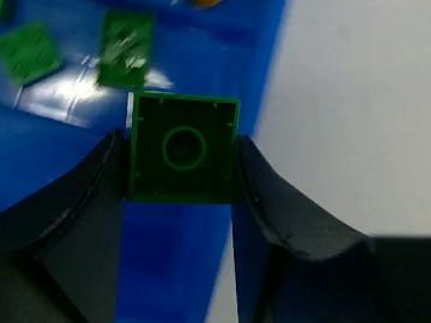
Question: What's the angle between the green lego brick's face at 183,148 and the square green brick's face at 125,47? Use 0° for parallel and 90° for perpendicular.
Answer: 2 degrees

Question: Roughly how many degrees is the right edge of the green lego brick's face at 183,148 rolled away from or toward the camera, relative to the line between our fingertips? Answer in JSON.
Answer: {"direction": "away", "degrees": 9}

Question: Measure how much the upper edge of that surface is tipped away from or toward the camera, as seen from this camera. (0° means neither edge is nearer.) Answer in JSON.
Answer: {"direction": "toward", "degrees": 6}

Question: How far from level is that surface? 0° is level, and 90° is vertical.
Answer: 3 degrees

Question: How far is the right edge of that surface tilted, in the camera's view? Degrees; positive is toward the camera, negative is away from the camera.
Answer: -6

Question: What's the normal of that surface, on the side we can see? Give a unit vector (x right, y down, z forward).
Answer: [0.18, 0.13, -0.98]

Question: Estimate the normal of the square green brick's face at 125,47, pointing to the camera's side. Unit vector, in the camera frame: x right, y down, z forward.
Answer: [0.20, 0.12, -0.97]

